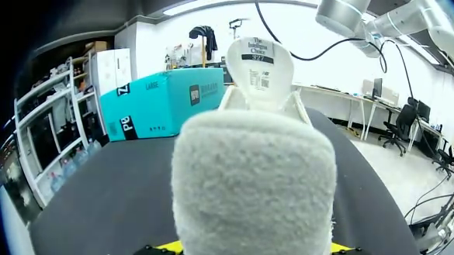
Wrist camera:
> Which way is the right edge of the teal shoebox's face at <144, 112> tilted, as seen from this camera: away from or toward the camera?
toward the camera
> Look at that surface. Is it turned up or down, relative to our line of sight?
down
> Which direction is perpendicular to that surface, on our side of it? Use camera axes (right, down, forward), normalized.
x=-0.25, y=0.35, z=-0.90
